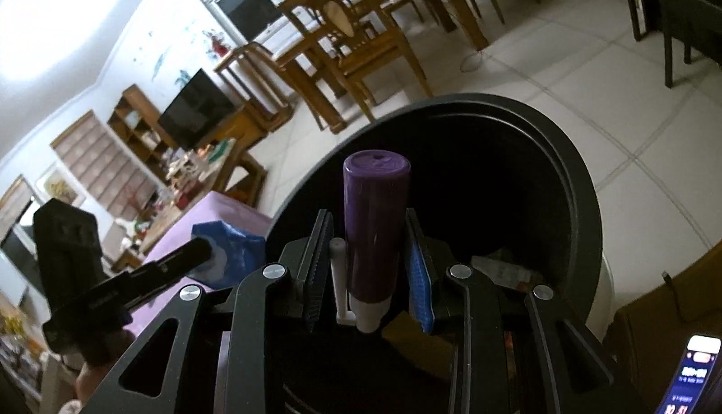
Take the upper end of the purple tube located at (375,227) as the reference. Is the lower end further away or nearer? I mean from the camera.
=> Further away
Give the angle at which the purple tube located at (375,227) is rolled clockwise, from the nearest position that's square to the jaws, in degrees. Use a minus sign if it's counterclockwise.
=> 2
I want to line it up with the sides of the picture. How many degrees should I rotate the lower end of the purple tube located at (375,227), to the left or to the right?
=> Turn it 4° to the right
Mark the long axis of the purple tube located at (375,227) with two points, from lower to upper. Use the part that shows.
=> (370,303) and (380,150)
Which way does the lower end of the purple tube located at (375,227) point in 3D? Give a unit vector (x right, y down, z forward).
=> (-0.03, 0.87, 0.48)
